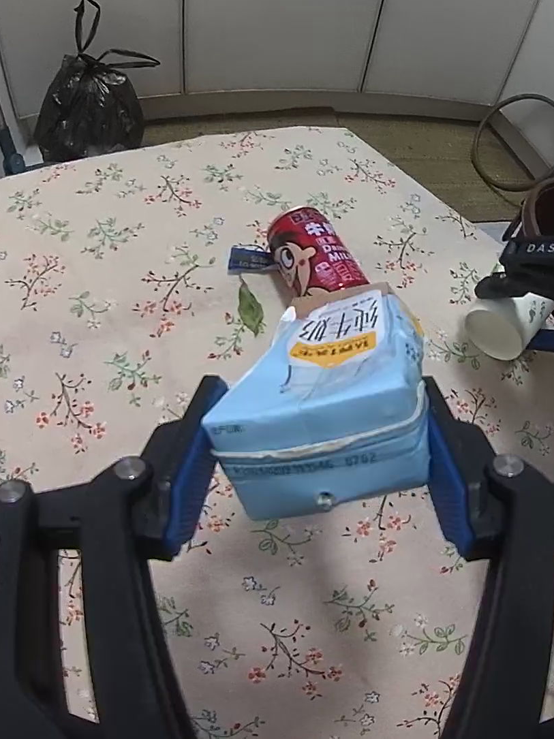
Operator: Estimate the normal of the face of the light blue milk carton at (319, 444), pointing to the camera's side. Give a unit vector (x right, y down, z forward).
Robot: x=-0.24, y=0.38, z=-0.89
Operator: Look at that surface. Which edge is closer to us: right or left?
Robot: right
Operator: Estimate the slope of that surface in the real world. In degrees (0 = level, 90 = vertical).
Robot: 50 degrees
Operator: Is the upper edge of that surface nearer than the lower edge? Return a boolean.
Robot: true
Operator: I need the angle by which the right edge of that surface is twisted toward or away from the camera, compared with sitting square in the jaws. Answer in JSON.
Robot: {"direction": "toward", "degrees": 10}
